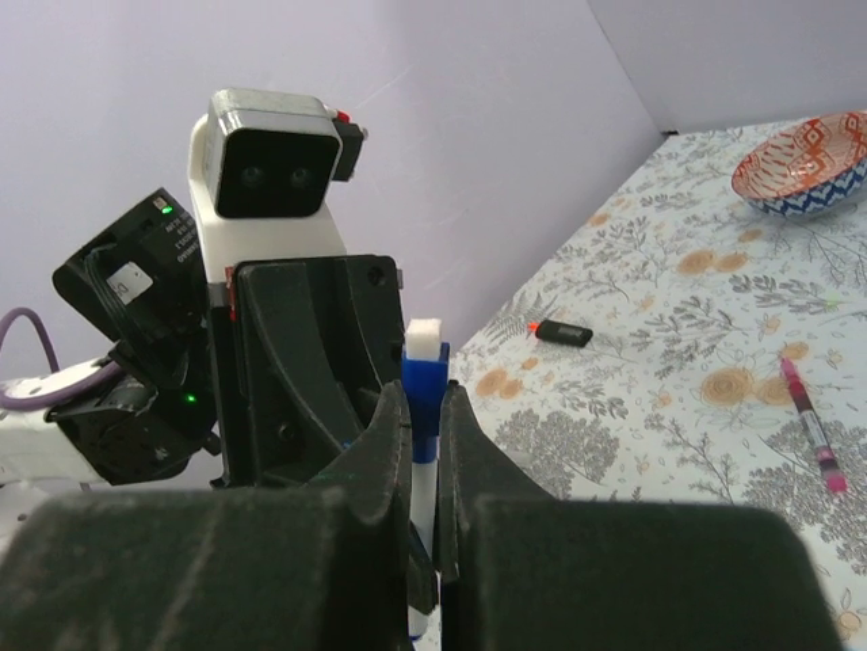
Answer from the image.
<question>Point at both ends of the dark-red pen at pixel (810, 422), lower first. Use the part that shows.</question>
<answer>(840, 492) and (783, 357)</answer>
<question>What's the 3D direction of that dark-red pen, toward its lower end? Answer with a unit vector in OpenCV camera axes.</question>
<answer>[-0.20, 0.64, -0.75]</answer>
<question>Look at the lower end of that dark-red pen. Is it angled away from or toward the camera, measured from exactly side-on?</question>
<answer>Toward</answer>
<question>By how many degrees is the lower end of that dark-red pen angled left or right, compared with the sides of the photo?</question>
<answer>Right by 23 degrees</answer>
